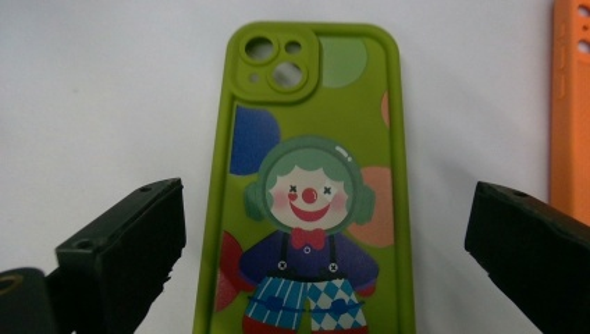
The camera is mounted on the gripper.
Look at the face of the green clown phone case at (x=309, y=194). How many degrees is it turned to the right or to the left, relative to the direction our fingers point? 3 degrees to the left.
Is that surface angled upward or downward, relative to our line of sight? Upward.
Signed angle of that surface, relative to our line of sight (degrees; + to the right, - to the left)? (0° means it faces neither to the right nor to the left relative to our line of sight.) 0
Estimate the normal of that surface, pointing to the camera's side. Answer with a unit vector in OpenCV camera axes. (-0.04, -0.28, -0.96)
